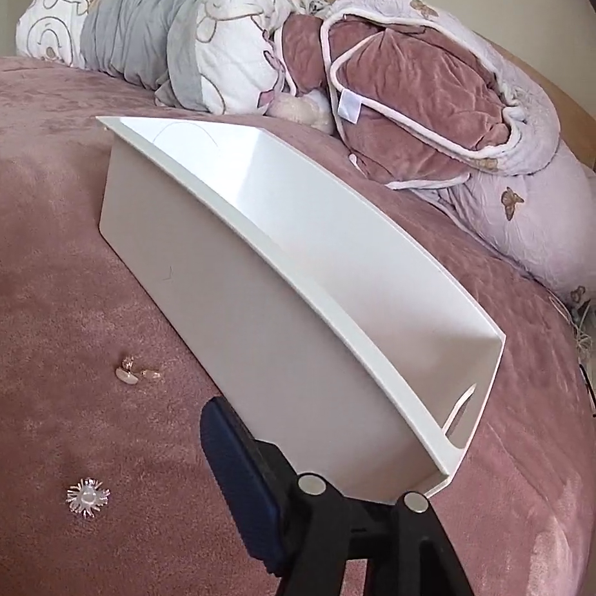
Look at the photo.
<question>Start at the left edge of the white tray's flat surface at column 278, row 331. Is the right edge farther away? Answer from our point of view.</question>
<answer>No</answer>
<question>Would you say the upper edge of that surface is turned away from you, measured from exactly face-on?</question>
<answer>No</answer>
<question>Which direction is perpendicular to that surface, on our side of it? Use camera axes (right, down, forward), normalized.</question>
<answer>(-0.63, 0.26, -0.73)</answer>
